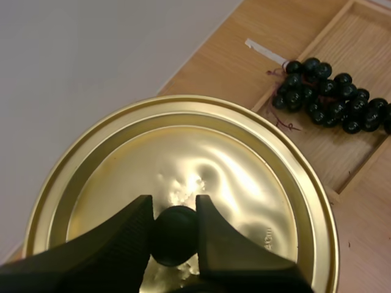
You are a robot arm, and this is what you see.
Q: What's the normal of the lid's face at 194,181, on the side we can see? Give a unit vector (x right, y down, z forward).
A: x=-0.10, y=-0.19, z=-0.98
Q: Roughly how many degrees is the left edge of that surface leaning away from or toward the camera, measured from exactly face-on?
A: 6 deg away from the camera
